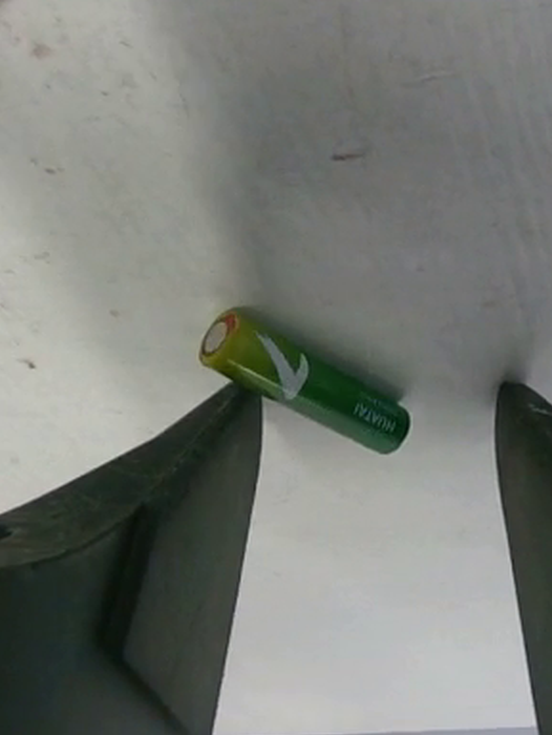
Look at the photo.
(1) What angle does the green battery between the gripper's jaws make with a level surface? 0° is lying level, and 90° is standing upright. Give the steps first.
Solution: Ends: right column 405, row 437; left column 208, row 329
Axis, left to right (right, down, forward): [0.78, 0.43, 0.45]
Up: [-0.10, 0.83, -0.55]
Result: 2°
